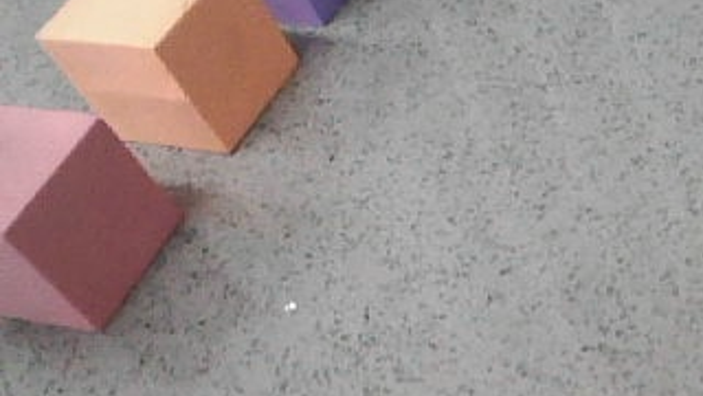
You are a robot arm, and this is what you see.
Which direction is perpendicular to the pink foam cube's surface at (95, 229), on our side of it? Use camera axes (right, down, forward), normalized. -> [0.80, 0.12, -0.59]
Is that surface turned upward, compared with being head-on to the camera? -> No
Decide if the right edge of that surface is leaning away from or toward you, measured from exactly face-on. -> Away
